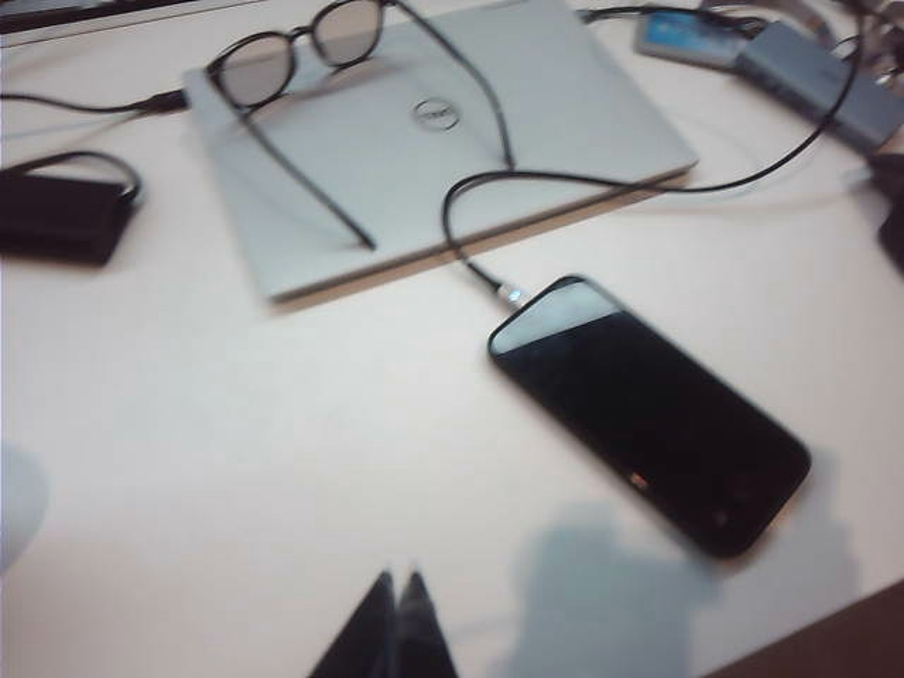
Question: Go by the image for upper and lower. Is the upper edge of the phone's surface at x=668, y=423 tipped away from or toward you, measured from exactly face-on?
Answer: away

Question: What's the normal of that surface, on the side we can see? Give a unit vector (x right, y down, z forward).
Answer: [0.04, -0.53, -0.85]

